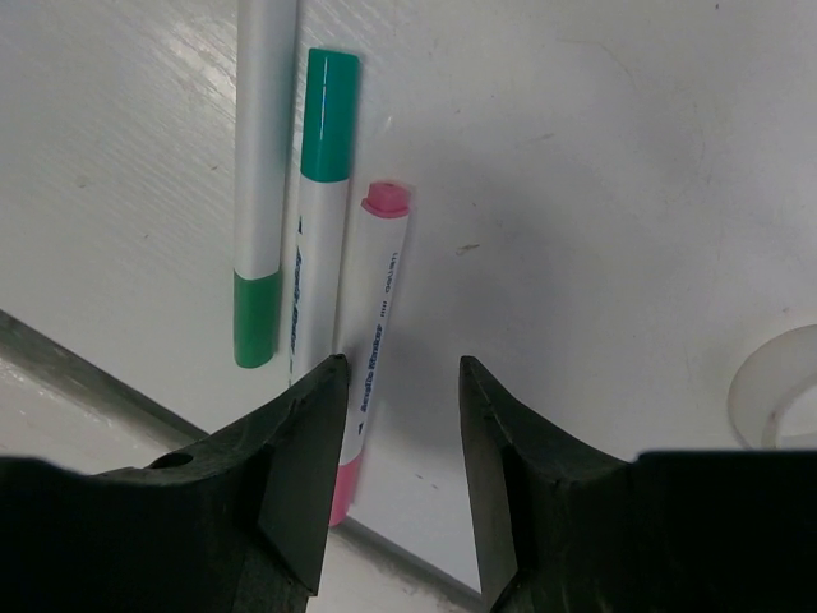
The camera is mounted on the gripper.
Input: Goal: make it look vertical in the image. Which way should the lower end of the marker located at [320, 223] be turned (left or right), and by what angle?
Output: Turn it right by 5 deg
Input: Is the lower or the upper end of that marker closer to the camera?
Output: Upper
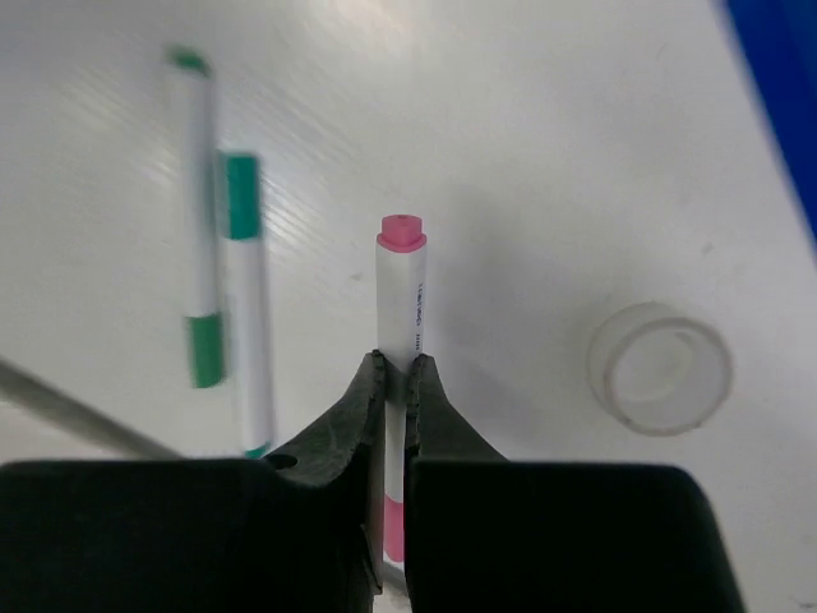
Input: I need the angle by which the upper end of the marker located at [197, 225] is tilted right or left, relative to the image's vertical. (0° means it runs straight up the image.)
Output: Left by 3 deg
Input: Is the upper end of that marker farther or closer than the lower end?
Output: Closer
